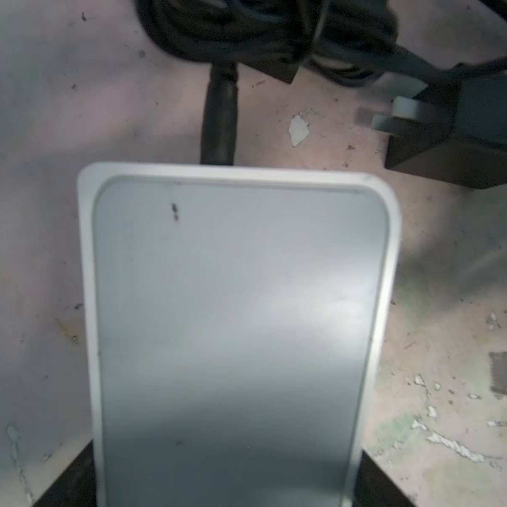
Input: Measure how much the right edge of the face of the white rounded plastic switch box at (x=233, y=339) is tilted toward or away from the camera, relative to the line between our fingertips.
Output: Toward by 2°.
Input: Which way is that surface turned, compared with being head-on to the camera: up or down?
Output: Down.
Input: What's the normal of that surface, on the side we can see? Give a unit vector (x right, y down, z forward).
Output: (0.10, 0.11, -0.99)
